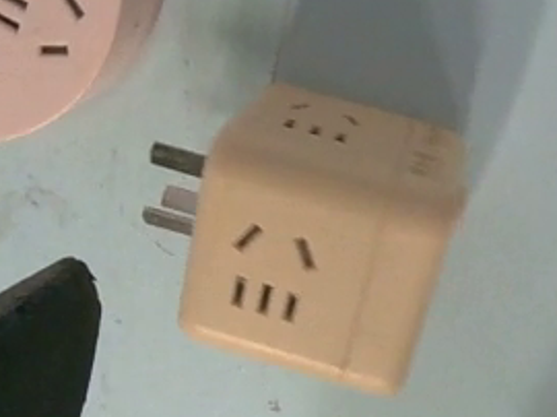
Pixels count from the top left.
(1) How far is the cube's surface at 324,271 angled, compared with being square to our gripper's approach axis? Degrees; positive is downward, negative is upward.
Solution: -31
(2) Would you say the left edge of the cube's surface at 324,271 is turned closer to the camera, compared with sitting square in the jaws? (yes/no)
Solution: no
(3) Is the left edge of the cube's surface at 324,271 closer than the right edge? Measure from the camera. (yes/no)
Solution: no
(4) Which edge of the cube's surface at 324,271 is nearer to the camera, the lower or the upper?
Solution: upper
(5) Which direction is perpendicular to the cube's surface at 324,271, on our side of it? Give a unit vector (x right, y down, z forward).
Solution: [-0.25, 0.37, -0.89]
